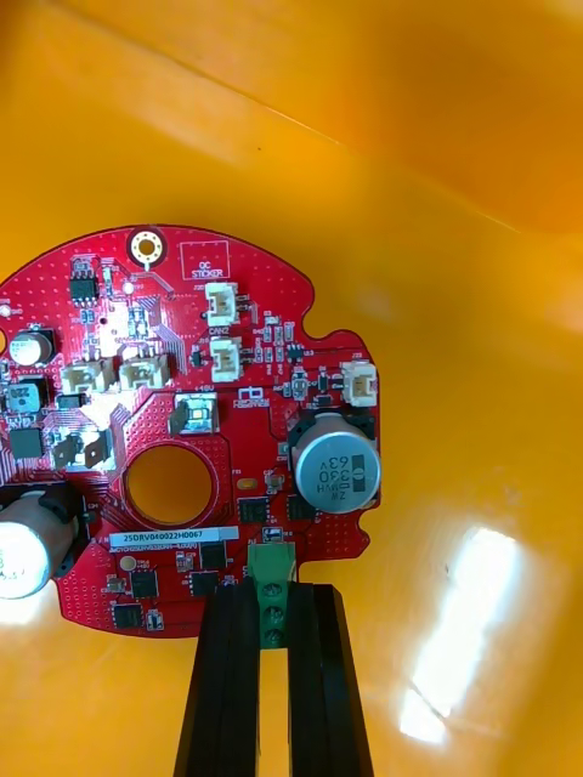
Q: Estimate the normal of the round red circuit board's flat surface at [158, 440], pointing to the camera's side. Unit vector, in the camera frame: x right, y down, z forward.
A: x=0.09, y=0.19, z=-0.98
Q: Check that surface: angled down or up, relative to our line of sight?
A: down
